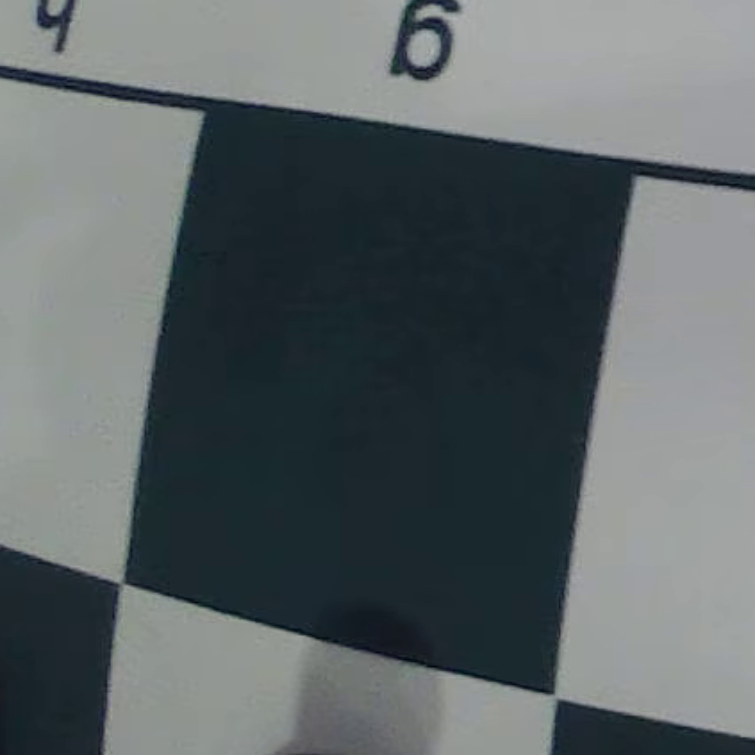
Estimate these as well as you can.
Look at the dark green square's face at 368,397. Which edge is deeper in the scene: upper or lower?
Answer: Upper.
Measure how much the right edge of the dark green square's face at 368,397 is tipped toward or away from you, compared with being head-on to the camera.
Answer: 25 degrees toward.
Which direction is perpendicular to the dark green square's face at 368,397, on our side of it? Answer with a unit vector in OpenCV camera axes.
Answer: x=-0.41, y=-0.19, z=-0.89
